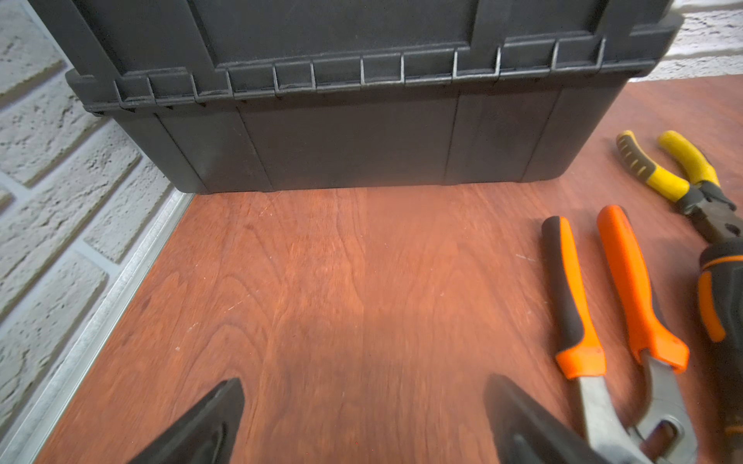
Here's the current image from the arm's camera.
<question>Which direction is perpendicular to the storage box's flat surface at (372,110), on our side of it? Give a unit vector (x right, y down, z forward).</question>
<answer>(-0.04, 0.84, -0.53)</answer>
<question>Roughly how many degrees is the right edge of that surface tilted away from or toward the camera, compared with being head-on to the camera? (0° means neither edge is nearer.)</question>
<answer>Toward the camera by 3°</answer>
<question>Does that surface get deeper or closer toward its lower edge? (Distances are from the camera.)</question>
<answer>Deeper</answer>
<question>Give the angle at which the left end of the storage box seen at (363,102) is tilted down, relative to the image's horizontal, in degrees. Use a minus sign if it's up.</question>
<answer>0</answer>
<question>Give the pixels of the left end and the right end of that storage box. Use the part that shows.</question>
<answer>(73,103) and (647,101)</answer>
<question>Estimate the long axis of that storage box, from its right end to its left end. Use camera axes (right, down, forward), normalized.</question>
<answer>(-1.00, -0.03, 0.05)</answer>
